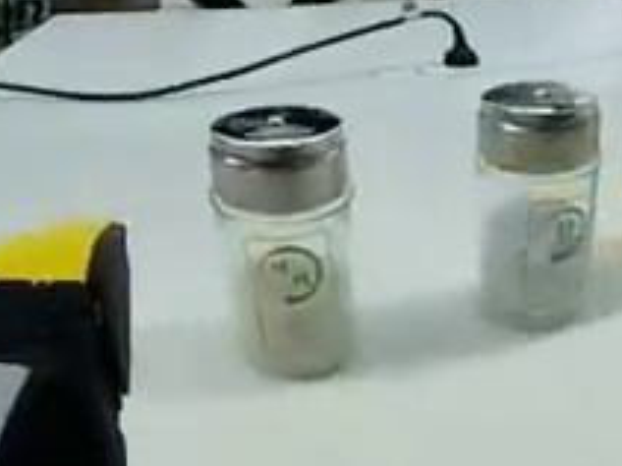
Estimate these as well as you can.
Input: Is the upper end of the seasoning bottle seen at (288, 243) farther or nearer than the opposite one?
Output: nearer
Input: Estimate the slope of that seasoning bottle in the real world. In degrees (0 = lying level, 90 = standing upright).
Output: 89 degrees
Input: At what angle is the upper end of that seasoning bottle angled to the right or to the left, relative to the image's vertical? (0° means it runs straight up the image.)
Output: left by 5 degrees
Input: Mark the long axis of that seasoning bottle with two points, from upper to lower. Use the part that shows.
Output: (279, 107) and (301, 377)
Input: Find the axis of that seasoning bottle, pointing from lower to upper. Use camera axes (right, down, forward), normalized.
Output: (-0.04, -0.88, -0.46)
